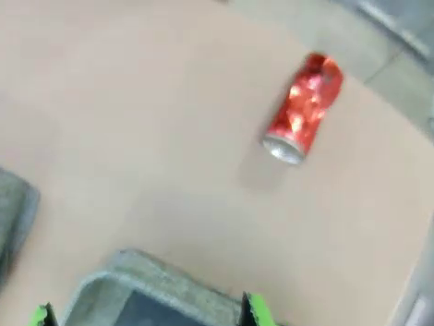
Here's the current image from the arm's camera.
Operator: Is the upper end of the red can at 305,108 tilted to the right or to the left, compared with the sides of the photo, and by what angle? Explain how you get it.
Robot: Ends: upper 330,58; lower 277,158
Result: 28° right.
